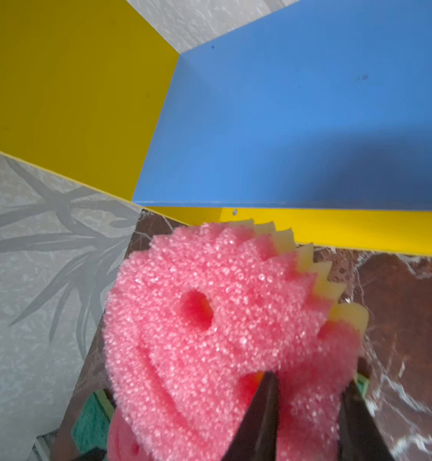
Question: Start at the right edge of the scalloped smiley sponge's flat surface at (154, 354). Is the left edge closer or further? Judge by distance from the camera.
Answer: Further

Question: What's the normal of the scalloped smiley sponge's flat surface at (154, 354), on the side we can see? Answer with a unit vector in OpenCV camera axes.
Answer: [-0.62, -0.03, -0.78]

